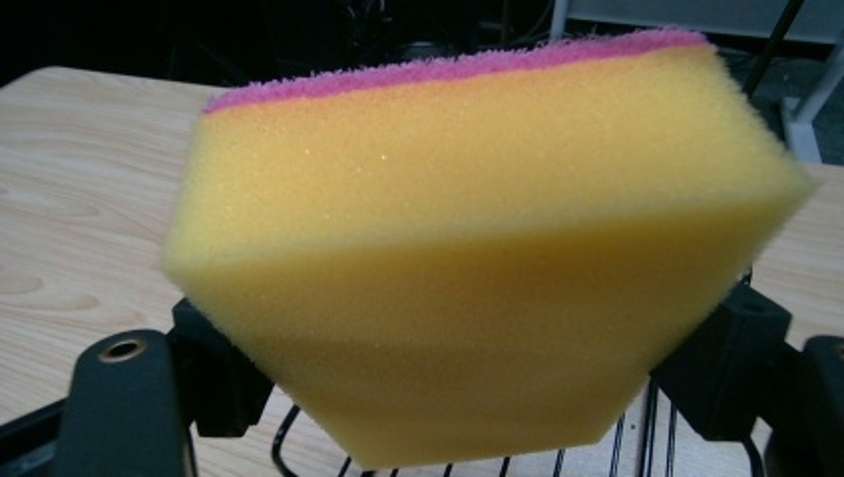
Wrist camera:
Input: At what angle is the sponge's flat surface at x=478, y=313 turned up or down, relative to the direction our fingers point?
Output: Down by 33 degrees.
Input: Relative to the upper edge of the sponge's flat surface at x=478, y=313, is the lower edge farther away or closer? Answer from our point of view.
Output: Farther away.
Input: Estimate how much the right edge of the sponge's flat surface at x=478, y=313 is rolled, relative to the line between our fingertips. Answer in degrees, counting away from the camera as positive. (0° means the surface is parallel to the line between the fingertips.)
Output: 4
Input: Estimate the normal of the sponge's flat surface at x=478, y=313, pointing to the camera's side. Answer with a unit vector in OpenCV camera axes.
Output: (0.07, 0.77, -0.63)
